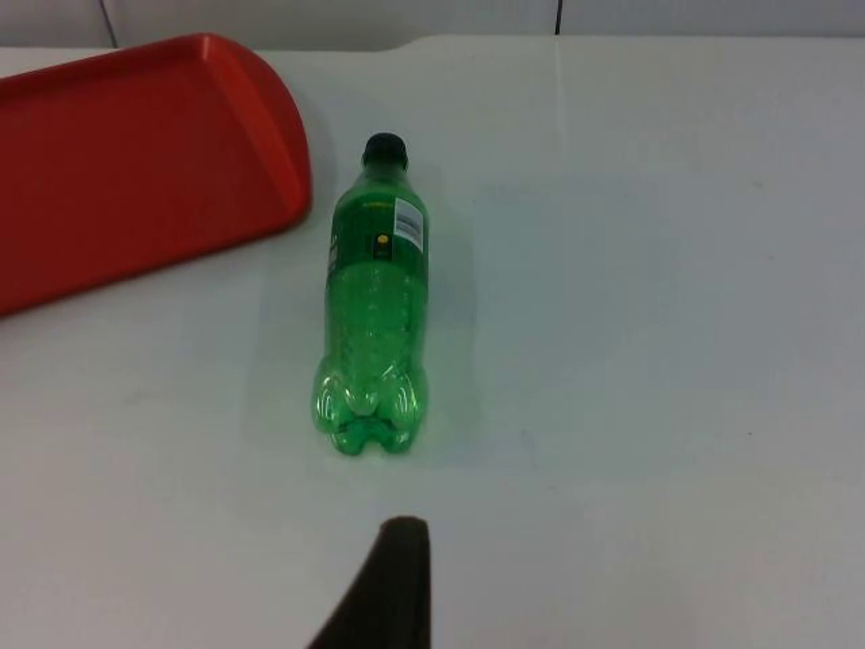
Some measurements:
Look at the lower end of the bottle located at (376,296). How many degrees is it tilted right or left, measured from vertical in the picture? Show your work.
Ends: lower (366,454); upper (386,134)
Result: left by 4°
